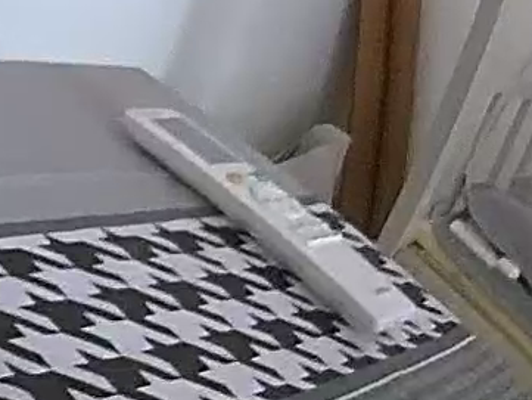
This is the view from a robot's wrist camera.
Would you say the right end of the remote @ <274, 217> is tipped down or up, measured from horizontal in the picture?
Down.
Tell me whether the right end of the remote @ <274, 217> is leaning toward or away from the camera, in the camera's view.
Toward the camera.
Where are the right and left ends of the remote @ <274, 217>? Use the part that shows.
<412, 337> and <128, 107>
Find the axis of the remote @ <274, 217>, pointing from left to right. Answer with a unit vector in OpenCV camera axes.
[0.74, 0.53, -0.41]
